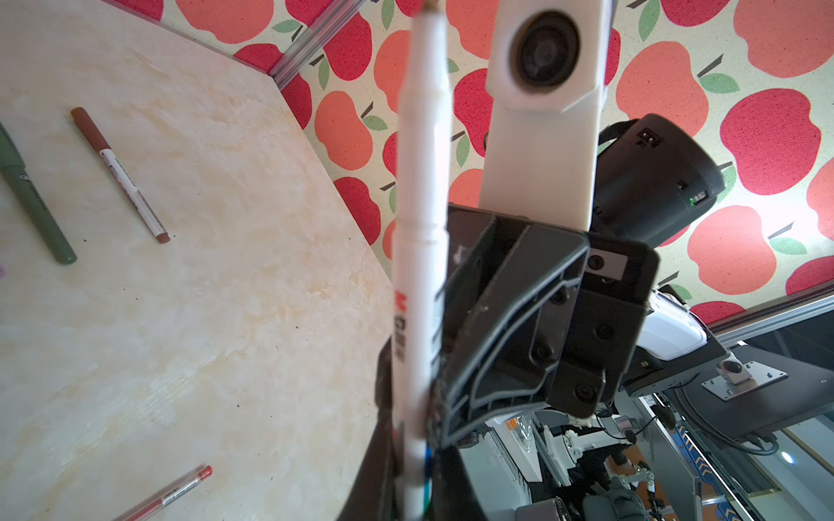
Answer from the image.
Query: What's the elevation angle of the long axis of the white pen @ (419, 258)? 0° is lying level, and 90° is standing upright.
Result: 35°.
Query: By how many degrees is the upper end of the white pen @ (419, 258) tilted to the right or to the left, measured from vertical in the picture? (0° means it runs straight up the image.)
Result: Right by 3°.
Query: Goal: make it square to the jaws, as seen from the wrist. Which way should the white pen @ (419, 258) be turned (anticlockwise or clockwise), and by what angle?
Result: Turn it anticlockwise by 3°.
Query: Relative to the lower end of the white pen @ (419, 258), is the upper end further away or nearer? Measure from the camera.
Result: Nearer.
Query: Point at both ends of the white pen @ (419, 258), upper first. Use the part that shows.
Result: (432, 0) and (406, 520)
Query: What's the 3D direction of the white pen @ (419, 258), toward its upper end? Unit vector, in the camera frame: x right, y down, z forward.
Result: [0.05, -0.96, -0.29]
